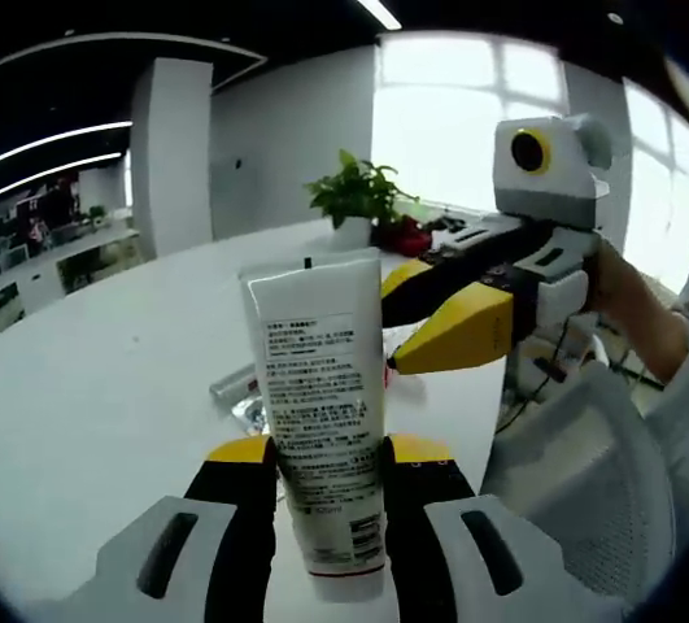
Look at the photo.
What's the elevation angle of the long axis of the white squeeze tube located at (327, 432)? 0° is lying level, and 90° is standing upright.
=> 66°
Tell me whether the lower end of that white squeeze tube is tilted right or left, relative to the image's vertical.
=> Right
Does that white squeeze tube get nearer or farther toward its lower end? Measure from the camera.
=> Farther
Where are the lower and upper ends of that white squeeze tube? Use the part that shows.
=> (353, 600) and (303, 256)
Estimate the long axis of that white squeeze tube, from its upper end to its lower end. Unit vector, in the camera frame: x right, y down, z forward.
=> x=0.12, y=0.99, z=0.09
